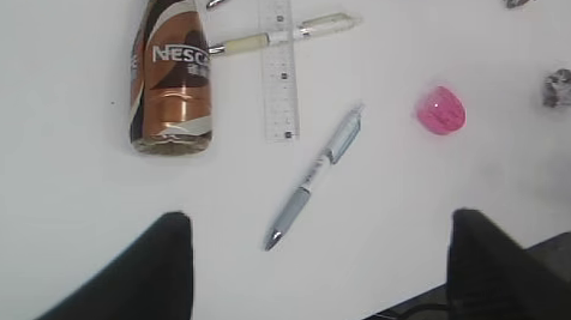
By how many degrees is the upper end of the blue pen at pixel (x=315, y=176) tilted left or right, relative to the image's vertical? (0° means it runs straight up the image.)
35° right

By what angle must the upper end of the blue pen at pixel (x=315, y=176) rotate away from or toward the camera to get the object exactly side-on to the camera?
Turn it 20° toward the camera

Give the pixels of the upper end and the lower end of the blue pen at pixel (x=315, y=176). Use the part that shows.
(x=364, y=107) and (x=264, y=248)

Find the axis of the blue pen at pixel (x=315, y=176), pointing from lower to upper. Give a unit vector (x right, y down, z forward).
(0.57, -0.76, 0.32)

